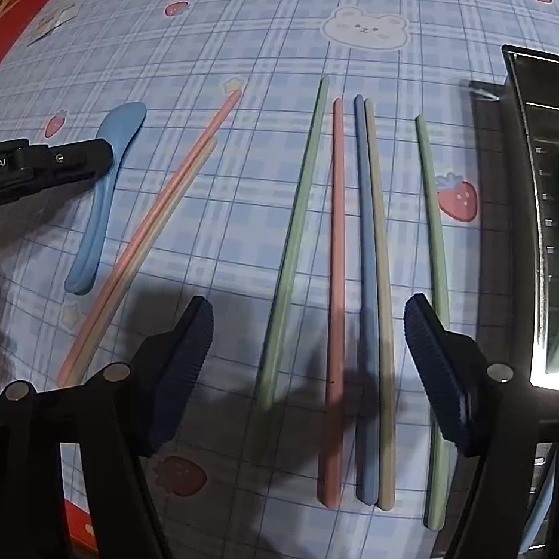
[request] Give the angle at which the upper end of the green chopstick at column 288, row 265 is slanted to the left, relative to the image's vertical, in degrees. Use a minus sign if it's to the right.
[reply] -11
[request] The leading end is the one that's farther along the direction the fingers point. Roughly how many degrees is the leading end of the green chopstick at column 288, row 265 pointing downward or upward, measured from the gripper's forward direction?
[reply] 52° upward
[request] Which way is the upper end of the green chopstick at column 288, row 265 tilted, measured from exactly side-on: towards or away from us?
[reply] away from us
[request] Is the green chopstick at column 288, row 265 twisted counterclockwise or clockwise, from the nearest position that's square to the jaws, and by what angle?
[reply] 12° clockwise
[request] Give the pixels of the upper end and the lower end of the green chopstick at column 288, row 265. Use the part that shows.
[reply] column 325, row 76 and column 253, row 453
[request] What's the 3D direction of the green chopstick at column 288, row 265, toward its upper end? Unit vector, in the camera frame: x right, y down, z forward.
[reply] x=0.19, y=-0.96, z=0.19
